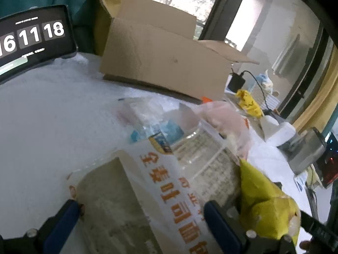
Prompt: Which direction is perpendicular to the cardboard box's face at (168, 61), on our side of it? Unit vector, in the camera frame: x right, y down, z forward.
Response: [0.35, 0.40, -0.85]

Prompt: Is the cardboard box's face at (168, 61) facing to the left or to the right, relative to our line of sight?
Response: To the right.

